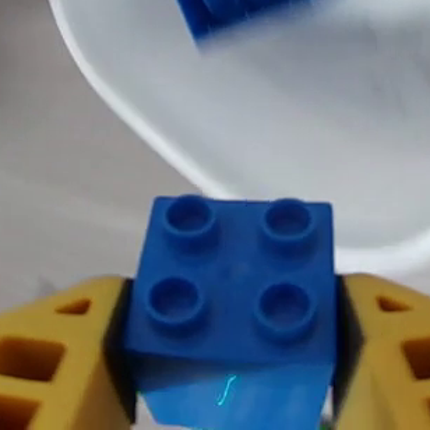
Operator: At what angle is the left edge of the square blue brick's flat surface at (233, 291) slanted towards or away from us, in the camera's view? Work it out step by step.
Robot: Normal (right, down, forward): x=-0.03, y=-0.61, z=-0.80
Result: Away by 1 degree.
